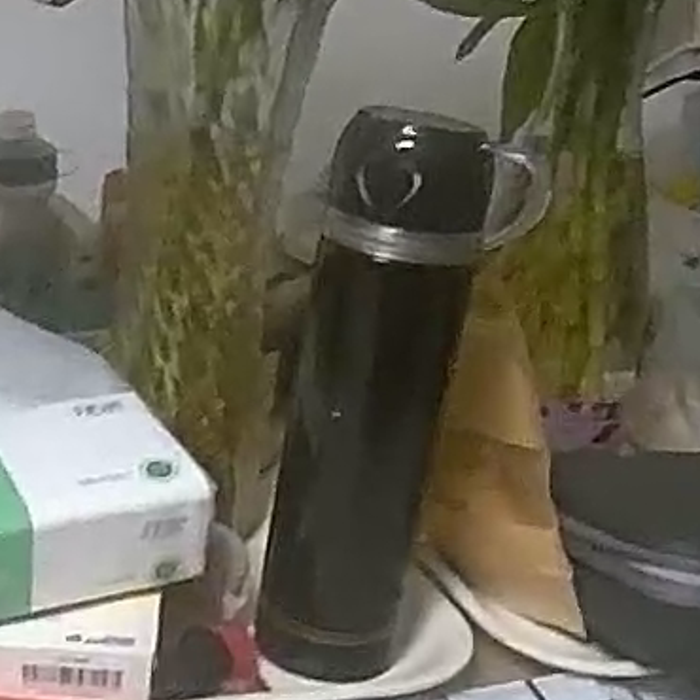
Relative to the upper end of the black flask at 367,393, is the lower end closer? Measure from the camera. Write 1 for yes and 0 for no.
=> 0
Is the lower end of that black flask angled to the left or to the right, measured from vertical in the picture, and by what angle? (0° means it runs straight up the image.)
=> 12 deg to the left
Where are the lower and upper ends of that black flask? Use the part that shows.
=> 307,675 and 431,113
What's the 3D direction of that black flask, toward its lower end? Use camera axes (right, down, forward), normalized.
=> (-0.20, 0.94, 0.29)
